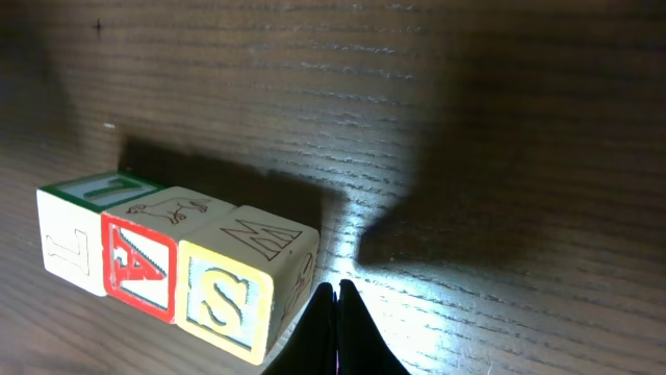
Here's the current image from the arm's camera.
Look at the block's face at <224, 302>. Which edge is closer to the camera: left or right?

the right edge

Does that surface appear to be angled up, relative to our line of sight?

nope

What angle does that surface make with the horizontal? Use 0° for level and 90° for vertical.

3°

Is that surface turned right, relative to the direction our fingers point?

nope

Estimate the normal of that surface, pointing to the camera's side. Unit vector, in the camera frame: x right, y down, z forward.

x=-0.32, y=0.19, z=-0.93

